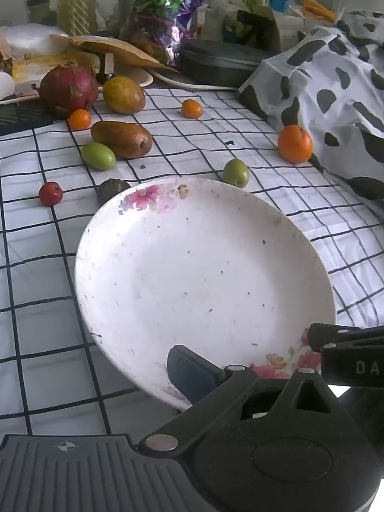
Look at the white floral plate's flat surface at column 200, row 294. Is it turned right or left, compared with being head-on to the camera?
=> right
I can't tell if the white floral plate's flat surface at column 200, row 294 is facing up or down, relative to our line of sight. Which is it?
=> up
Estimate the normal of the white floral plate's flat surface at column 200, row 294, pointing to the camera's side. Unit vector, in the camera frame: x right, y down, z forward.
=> x=0.24, y=-0.62, z=-0.74
